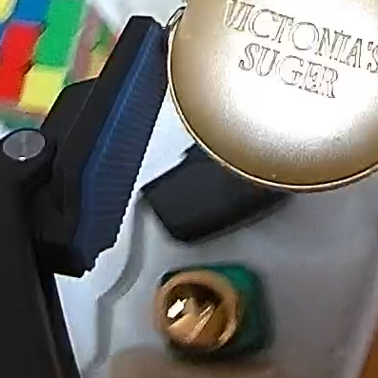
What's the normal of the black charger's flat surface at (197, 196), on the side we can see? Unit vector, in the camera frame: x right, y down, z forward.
(-0.29, -0.13, -0.95)
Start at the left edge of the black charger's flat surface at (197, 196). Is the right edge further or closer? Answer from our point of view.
closer
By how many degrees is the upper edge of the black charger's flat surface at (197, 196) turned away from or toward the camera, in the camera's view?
7 degrees away from the camera
